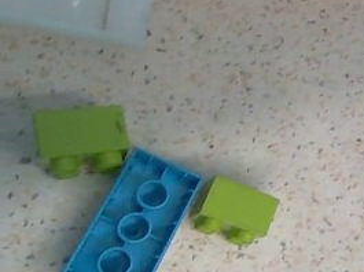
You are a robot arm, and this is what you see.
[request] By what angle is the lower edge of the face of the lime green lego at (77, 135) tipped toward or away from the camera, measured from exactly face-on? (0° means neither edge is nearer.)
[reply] toward by 12 degrees
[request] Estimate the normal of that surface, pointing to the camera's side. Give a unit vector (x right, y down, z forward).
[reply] x=0.13, y=-0.20, z=-0.97
